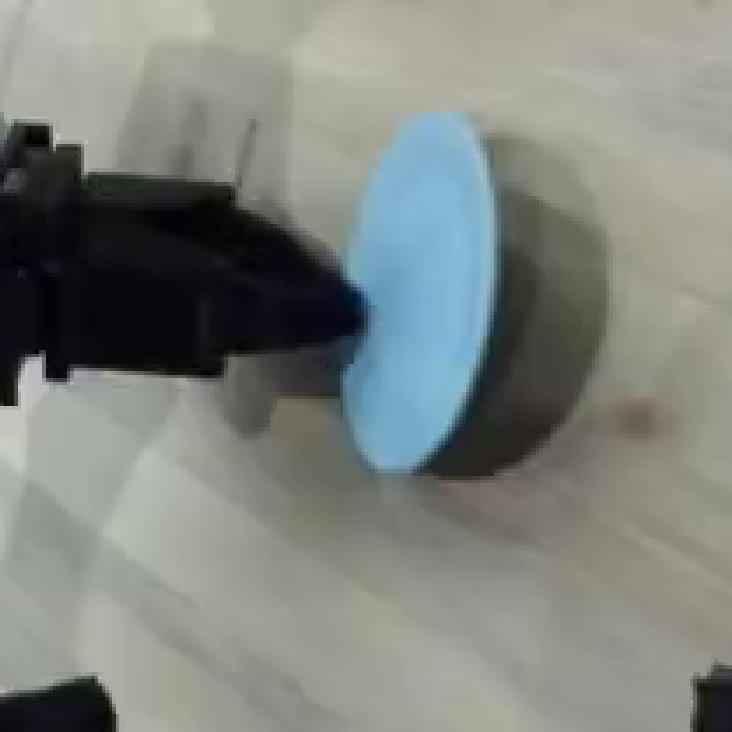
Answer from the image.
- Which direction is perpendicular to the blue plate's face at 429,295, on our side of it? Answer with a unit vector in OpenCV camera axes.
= (-0.92, -0.13, -0.38)
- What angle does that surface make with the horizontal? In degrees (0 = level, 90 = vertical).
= 29°
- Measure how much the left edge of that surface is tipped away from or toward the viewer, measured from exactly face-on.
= 65° away
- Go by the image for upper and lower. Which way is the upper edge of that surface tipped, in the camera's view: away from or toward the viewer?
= away
